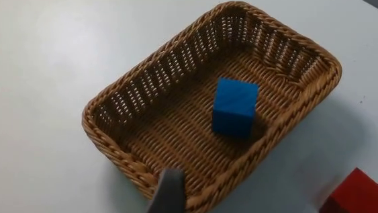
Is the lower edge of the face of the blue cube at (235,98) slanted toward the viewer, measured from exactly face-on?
yes

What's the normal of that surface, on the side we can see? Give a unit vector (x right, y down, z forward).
x=0.01, y=-0.55, z=-0.84

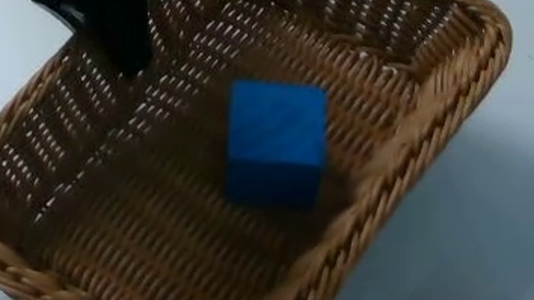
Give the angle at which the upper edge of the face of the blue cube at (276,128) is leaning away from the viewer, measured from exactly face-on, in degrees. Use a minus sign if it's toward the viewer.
37

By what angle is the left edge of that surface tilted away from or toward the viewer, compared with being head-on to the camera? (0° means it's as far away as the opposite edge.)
toward by 2°

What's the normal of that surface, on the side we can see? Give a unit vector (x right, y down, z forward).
x=0.03, y=-0.58, z=-0.81

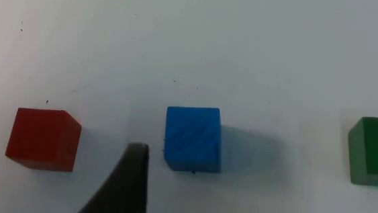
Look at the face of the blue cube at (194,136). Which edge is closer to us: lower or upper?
lower

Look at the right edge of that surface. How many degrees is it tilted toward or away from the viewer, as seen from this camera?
toward by 5°

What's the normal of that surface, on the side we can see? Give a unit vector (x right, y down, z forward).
x=-0.10, y=-0.36, z=-0.93

